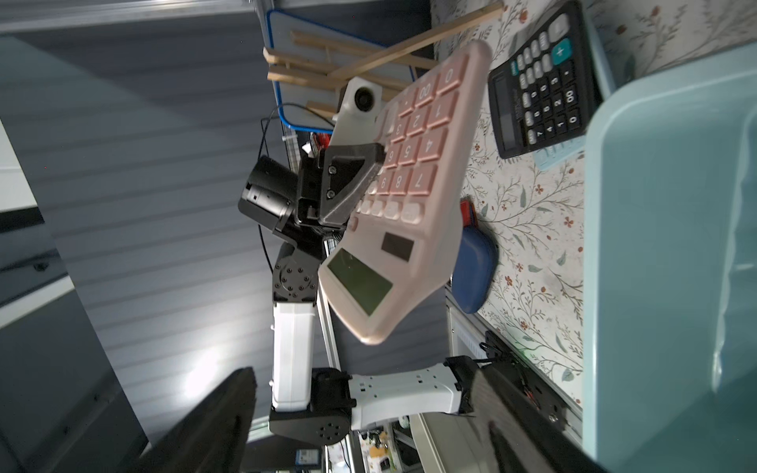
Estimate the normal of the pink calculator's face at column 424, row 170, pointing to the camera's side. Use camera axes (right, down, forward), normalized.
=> [-0.85, -0.26, -0.46]
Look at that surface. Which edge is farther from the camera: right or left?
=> the left edge
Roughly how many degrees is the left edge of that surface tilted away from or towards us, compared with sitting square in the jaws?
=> away from us by 60°
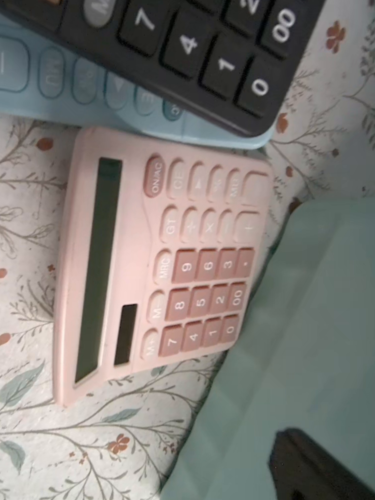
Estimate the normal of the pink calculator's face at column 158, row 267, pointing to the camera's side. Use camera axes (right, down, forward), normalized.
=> [0.68, 0.25, -0.68]
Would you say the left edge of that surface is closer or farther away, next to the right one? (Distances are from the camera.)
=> closer
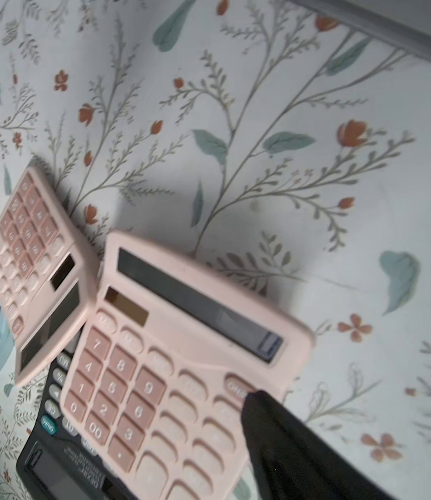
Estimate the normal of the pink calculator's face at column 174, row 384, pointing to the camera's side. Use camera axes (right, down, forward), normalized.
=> [-0.22, 0.06, -0.97]
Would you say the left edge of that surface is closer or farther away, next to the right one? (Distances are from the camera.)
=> farther away
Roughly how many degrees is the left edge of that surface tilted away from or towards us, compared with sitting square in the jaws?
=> away from us by 32°
